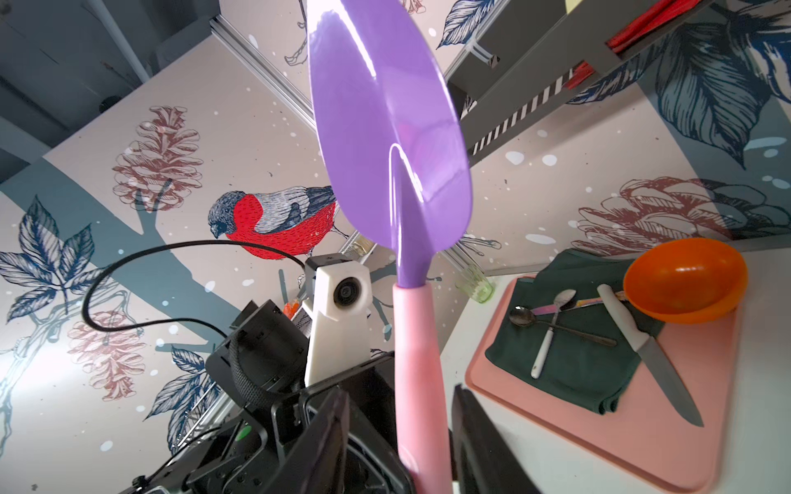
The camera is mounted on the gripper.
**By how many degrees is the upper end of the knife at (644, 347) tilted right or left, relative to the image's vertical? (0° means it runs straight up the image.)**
left by 36 degrees

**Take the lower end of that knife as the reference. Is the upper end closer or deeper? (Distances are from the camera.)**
deeper

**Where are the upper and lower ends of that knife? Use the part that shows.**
(598, 285) and (702, 426)

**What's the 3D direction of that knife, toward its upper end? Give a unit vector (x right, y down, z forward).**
x=0.06, y=-0.58, z=0.81

